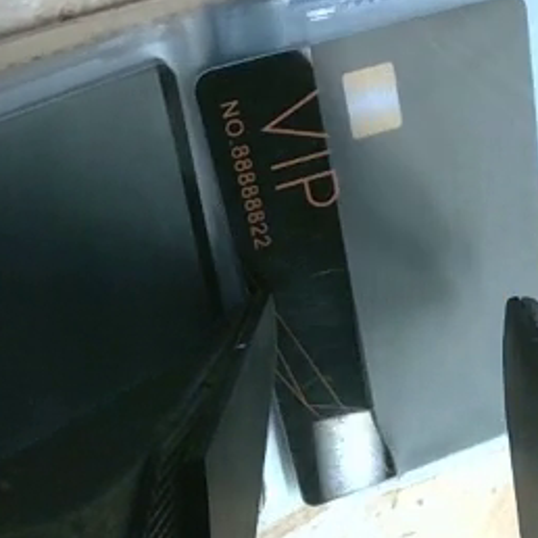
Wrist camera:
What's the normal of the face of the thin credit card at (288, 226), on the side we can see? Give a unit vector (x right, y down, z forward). [0.42, 0.34, -0.84]
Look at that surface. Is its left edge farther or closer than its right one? closer
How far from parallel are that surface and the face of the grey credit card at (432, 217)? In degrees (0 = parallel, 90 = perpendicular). 6 degrees
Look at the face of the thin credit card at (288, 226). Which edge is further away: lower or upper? the lower edge
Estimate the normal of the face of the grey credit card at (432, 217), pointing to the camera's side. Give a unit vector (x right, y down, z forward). [0.50, 0.29, -0.81]
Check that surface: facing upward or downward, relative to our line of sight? downward
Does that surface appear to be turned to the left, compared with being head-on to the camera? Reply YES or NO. NO
